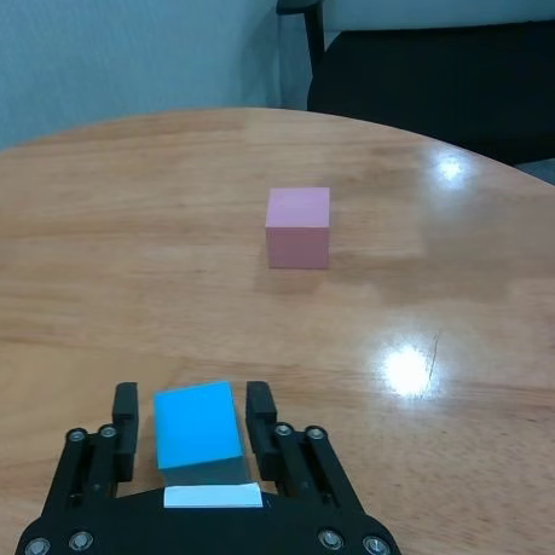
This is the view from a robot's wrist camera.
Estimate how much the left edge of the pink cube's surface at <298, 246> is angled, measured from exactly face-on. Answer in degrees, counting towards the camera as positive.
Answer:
-2
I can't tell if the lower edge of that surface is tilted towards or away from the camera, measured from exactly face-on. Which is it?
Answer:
away
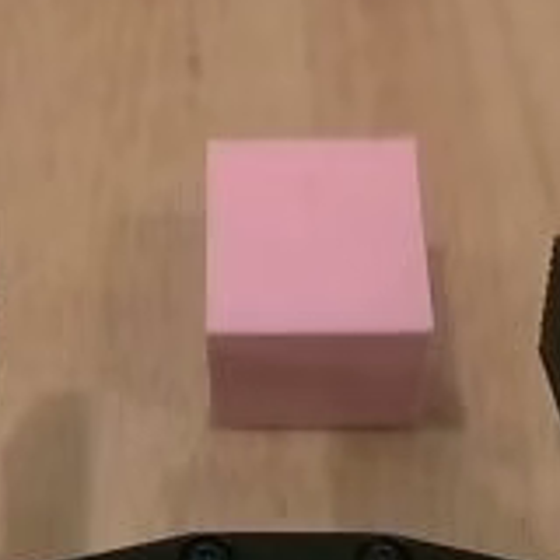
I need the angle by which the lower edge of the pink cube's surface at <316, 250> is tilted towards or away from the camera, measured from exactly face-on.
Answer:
30° towards
